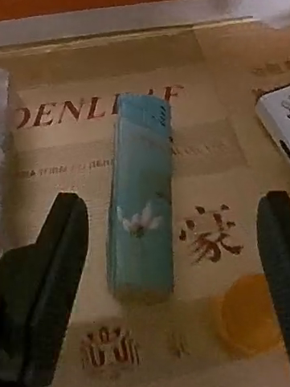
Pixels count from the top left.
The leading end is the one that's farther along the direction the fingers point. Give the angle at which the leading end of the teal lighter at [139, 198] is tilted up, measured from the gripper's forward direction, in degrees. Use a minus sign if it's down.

37

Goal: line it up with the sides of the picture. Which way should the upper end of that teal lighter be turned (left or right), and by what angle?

turn it left by 3°

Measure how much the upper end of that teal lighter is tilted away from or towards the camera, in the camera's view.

away from the camera by 24°

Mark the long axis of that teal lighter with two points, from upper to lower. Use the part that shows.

[145, 94] and [135, 302]

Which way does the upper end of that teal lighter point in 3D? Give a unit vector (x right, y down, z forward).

[0.05, -0.91, 0.41]

